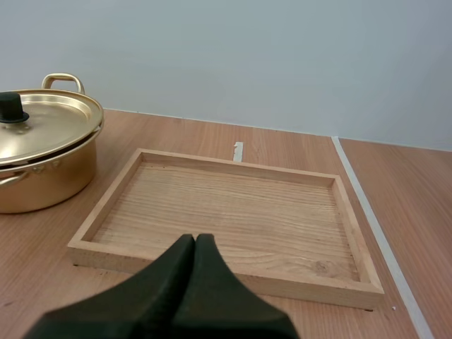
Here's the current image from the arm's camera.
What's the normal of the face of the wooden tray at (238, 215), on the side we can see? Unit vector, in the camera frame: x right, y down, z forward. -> (0.08, -0.80, -0.59)
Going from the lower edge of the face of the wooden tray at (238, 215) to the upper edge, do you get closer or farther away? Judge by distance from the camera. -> Farther away
